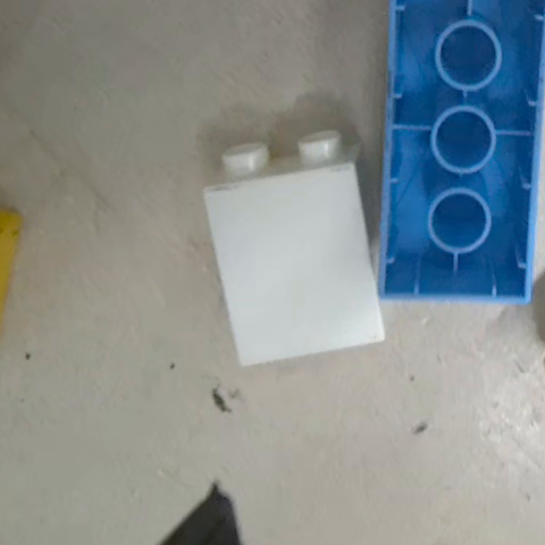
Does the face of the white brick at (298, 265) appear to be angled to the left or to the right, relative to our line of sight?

to the left

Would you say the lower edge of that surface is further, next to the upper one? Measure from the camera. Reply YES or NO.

YES

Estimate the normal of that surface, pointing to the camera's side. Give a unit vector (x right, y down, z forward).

(-0.21, 0.40, -0.89)

